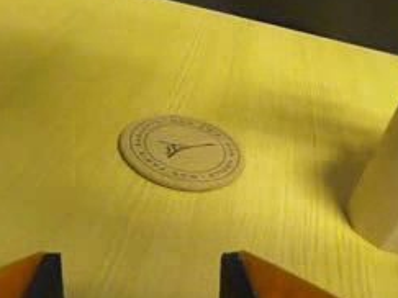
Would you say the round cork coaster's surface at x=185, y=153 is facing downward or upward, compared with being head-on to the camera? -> Up
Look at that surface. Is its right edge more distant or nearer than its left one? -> More distant
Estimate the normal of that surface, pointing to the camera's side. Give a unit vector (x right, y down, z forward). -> (0.24, -0.78, -0.58)
